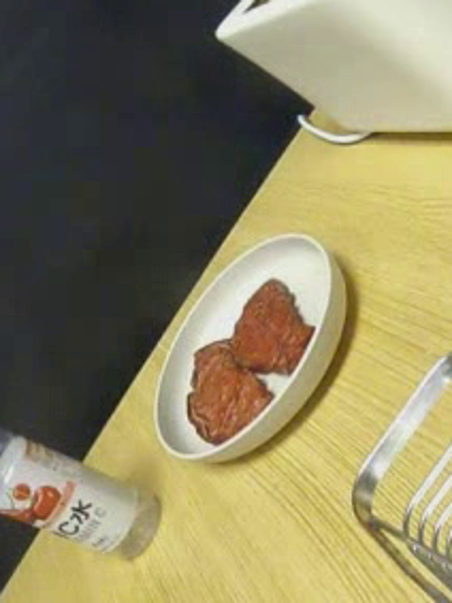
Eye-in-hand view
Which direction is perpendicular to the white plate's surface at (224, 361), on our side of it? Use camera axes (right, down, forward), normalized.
x=-0.75, y=-0.49, z=-0.44
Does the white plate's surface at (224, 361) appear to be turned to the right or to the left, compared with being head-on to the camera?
Left
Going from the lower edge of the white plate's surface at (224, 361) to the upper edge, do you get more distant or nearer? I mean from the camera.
More distant
